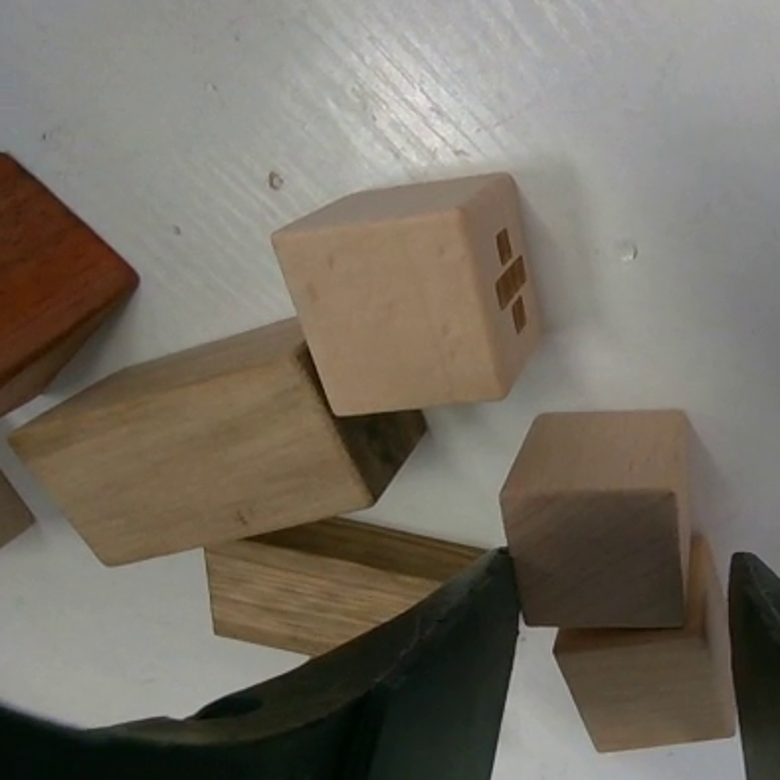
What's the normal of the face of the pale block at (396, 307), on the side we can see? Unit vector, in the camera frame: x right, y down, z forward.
x=-0.36, y=0.40, z=-0.84
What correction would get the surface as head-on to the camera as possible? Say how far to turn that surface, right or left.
turn it right by 22 degrees
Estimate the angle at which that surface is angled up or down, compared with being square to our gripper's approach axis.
up by 21 degrees
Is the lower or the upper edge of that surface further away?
lower
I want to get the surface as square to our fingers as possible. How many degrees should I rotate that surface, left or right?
turn it right by 4 degrees
